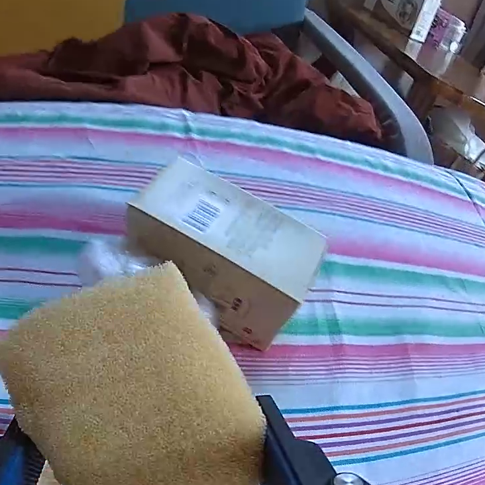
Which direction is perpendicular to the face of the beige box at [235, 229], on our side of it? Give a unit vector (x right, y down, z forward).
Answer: x=0.29, y=-0.64, z=-0.71
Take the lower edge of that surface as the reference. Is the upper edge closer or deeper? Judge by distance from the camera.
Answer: deeper
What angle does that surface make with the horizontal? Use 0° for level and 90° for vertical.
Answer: 1 deg
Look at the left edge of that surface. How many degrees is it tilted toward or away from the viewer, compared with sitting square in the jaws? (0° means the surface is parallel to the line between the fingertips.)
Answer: 6 deg toward
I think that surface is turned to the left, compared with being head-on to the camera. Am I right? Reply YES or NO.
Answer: NO
